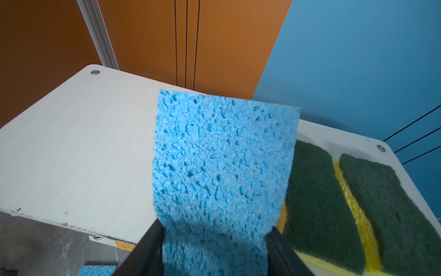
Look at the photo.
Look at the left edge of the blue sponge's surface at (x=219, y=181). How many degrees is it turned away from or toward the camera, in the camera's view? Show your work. Normal (right, down, forward): x=-0.08, y=0.01, z=-1.00
Result: 5° away.
